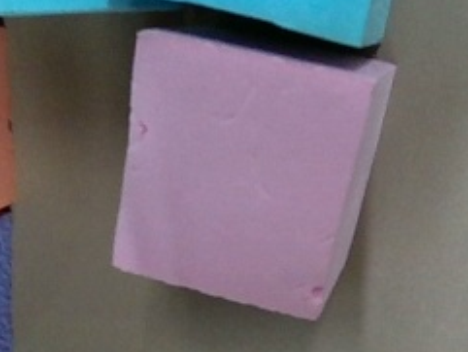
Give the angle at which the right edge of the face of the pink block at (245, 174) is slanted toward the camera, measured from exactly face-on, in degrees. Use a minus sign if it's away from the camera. 14
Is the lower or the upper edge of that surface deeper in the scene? the lower edge
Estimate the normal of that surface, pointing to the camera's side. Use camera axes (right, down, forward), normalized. x=-0.26, y=0.19, z=-0.95
